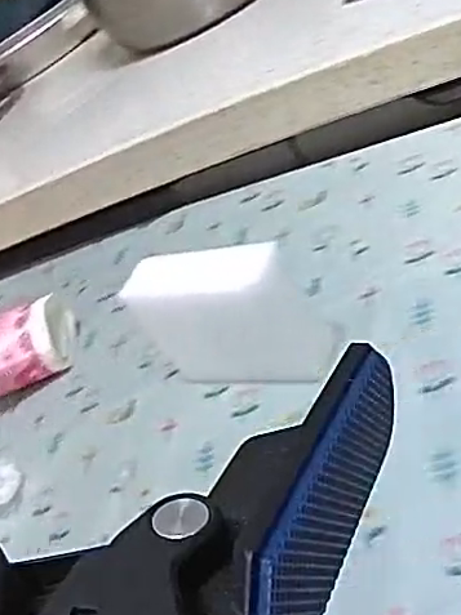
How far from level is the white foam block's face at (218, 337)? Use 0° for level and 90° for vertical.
90 deg.

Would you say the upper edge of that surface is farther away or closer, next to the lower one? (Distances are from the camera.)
Closer.

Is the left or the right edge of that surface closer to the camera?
Right.

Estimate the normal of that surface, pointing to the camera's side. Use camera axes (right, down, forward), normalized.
x=-0.44, y=0.72, z=-0.54

